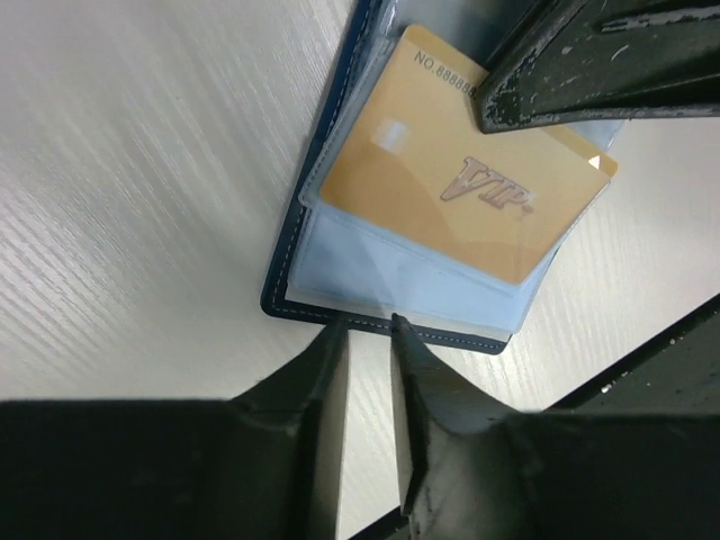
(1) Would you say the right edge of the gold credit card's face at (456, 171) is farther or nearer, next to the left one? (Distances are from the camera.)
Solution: farther
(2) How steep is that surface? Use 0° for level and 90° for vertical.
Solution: 11 deg
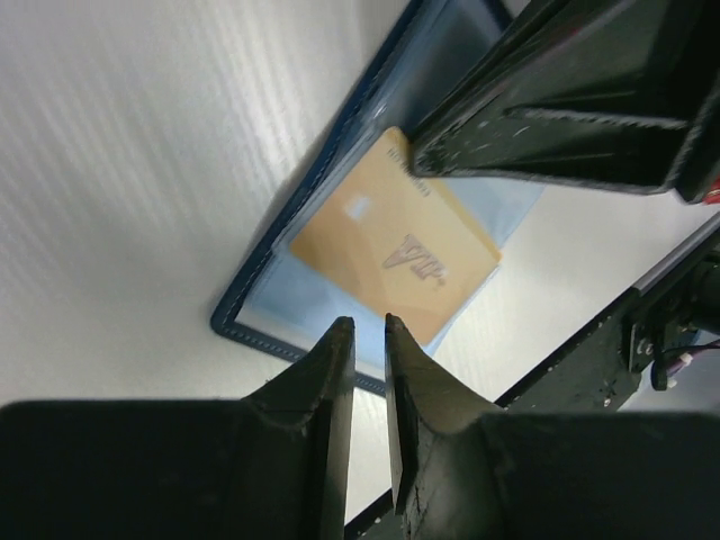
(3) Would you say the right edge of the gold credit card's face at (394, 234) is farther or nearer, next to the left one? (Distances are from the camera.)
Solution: farther
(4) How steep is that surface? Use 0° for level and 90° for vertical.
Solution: 8 deg
